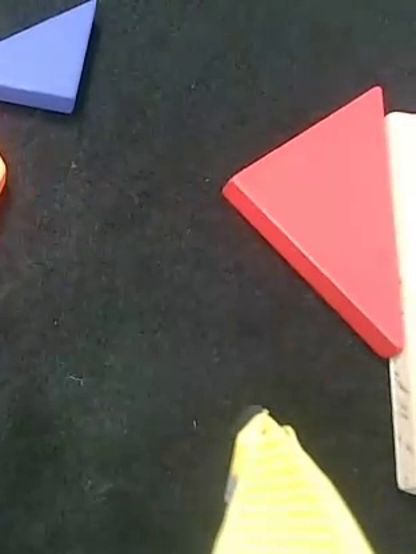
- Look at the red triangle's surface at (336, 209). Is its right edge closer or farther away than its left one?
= Farther away.
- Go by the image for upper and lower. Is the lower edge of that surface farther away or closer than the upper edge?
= Closer.
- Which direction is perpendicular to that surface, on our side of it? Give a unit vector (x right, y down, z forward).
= (0.32, -0.41, -0.85)
